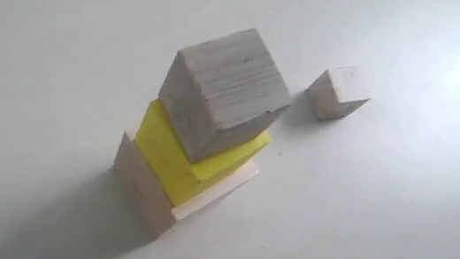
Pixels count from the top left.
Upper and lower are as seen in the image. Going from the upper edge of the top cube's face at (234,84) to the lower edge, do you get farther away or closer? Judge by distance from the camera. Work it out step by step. Normal (right, down, forward): [0.34, -0.40, -0.85]
Result: closer
